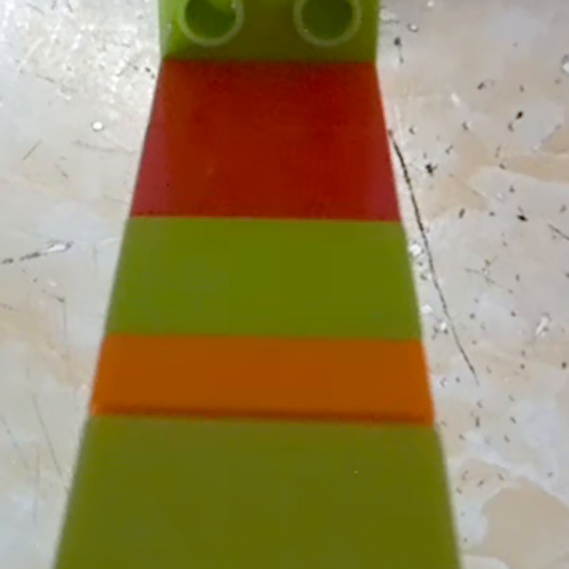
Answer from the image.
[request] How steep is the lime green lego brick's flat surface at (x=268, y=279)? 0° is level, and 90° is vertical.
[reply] 86 degrees
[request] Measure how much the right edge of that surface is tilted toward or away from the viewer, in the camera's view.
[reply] 1 degree toward the viewer
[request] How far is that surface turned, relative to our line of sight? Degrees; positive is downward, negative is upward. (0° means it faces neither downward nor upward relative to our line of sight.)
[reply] -51
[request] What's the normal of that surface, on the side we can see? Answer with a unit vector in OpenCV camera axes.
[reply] (0.00, -0.77, -0.64)
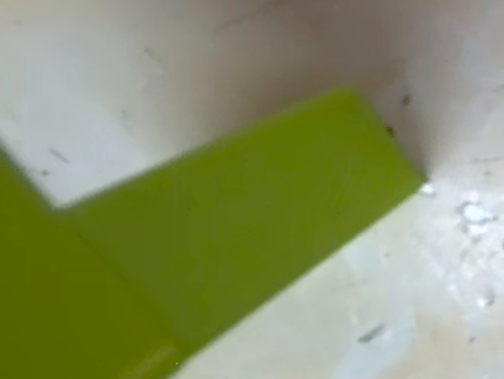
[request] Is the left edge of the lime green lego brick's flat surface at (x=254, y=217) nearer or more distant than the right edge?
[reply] nearer
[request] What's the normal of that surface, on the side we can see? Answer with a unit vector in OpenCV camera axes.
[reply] (0.57, -0.42, -0.70)
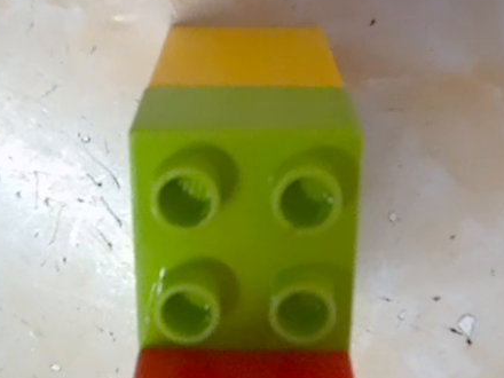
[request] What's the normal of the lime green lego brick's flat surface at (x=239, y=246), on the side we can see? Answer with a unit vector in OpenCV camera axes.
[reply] (0.04, 0.34, -0.94)
